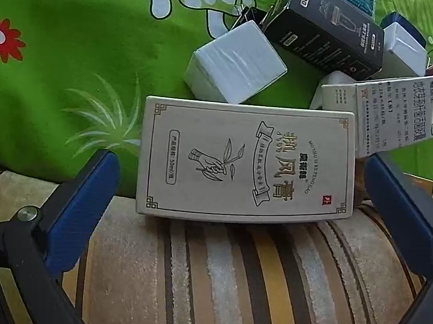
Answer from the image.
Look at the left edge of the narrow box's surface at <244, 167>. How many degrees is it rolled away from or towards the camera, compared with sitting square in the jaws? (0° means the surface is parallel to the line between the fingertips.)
7 deg towards
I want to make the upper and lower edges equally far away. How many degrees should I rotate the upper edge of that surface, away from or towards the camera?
turn it 4 deg away from the camera
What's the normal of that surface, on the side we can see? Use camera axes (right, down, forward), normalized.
x=0.06, y=0.05, z=-1.00
